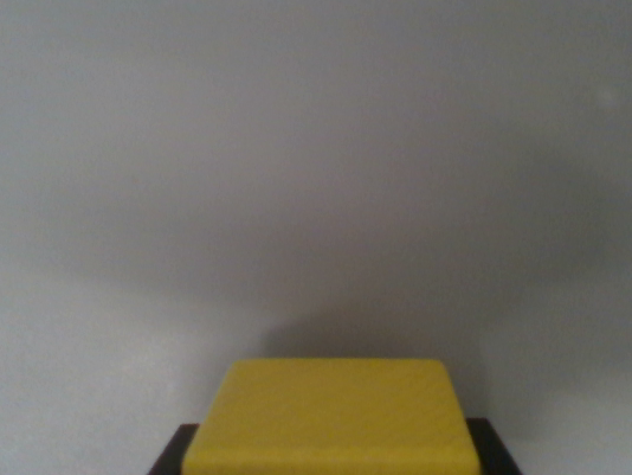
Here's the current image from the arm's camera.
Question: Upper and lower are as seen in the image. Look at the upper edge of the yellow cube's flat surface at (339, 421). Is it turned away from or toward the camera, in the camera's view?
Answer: Away.

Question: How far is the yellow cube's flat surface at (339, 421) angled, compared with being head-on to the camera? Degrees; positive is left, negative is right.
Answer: 0

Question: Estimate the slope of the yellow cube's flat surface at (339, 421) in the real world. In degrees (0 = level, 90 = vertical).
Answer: 82 deg.

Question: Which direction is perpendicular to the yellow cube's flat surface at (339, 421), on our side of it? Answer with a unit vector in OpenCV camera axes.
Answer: (-0.01, -0.96, -0.29)

